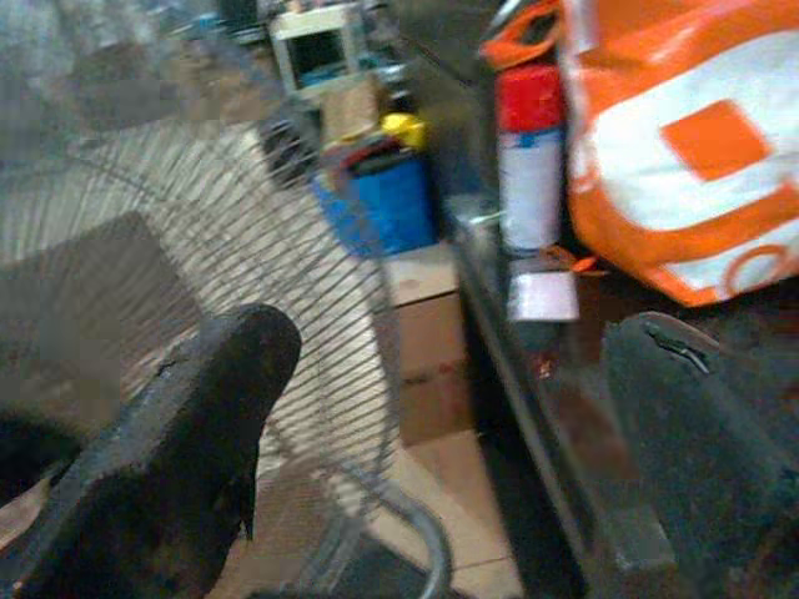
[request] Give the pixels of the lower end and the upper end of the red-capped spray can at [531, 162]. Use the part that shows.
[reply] [530, 252] and [533, 65]
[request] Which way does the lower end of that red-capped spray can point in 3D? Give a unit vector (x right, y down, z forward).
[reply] [0.13, 0.82, 0.56]
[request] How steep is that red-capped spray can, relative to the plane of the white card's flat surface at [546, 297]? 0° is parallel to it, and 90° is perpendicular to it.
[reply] 87 degrees
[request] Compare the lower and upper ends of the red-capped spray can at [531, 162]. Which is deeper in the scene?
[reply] lower
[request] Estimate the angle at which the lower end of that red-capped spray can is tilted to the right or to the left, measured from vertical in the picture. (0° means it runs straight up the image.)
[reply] left by 1 degree
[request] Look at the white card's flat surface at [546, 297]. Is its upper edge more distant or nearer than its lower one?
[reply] more distant
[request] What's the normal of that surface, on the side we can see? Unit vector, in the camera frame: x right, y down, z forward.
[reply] [-0.17, -0.81, -0.56]
